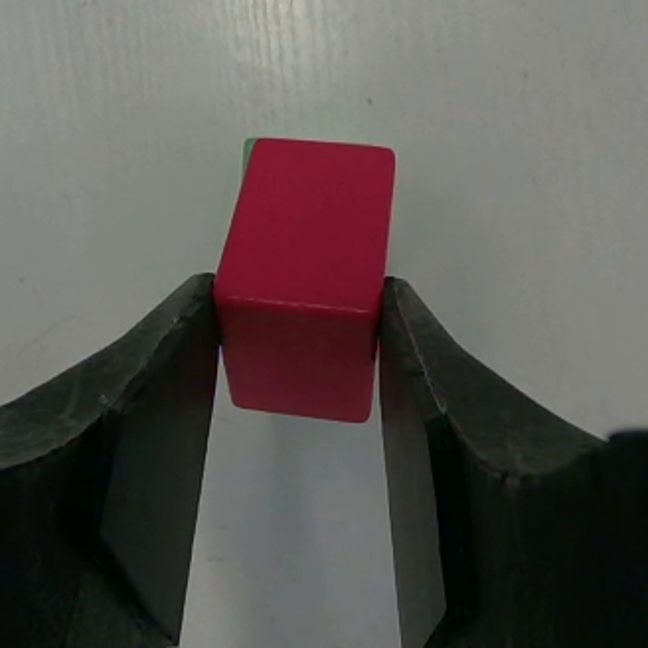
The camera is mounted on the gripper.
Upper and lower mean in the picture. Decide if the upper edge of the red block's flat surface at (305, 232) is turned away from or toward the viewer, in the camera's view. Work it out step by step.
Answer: Normal (right, down, forward): (-0.02, -0.55, -0.83)
Result: Away.
